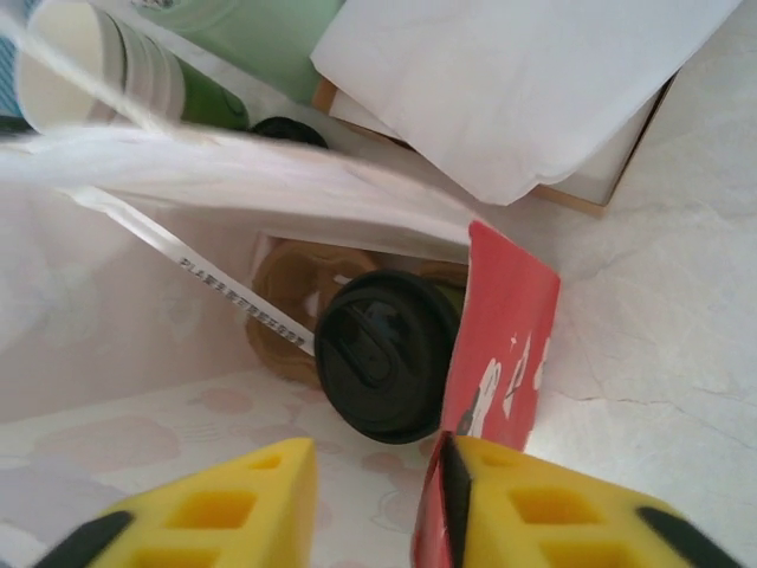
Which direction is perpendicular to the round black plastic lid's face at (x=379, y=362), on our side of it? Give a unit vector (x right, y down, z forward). (-0.46, 0.05, -0.88)
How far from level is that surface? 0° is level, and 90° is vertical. 4°
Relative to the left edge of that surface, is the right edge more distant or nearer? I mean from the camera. Nearer
